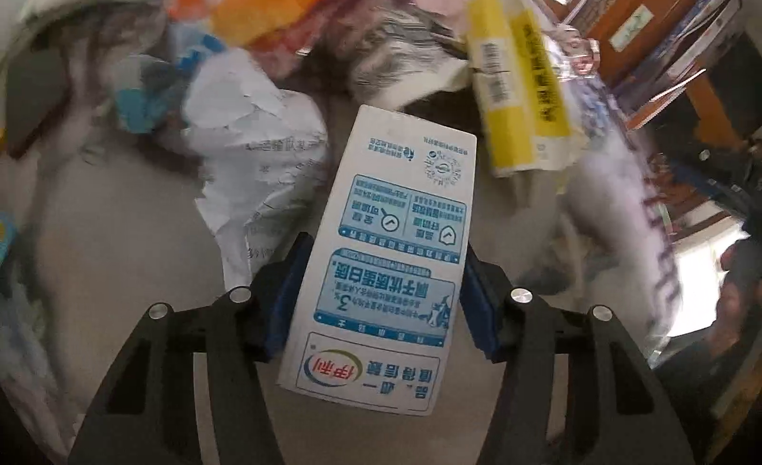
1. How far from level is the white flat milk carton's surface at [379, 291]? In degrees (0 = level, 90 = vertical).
8 degrees.
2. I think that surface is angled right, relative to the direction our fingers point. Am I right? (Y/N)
Y
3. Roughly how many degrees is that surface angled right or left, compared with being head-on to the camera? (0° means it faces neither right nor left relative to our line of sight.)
Right by 9 degrees.
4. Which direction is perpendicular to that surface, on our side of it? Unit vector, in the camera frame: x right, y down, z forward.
(0.15, -0.27, -0.95)
